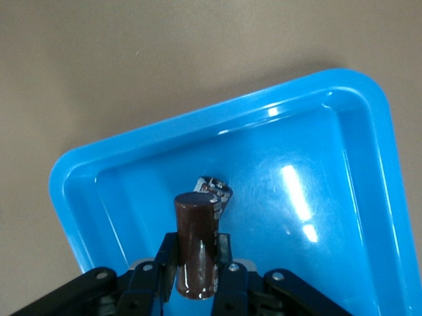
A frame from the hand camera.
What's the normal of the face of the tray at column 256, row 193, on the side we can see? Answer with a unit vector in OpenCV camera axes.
(-0.09, 0.19, -0.98)
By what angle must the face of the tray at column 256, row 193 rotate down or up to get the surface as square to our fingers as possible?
Turn it 6° up.
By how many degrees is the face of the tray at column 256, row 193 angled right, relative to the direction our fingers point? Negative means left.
-5
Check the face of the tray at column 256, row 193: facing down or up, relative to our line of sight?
Down.
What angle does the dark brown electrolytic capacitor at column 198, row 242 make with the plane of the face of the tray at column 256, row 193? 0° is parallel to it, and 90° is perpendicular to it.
8°.
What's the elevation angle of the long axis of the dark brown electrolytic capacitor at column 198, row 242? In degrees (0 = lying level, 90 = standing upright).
7°.
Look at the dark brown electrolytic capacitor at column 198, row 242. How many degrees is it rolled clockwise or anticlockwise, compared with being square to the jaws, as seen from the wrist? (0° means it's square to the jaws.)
2° clockwise.
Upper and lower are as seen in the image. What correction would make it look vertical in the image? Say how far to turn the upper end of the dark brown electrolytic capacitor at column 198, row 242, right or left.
0°.
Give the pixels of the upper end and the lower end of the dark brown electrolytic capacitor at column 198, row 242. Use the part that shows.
column 198, row 192 and column 198, row 299
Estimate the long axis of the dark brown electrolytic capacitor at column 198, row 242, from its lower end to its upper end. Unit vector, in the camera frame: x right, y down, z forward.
(0.01, -1.00, -0.06)
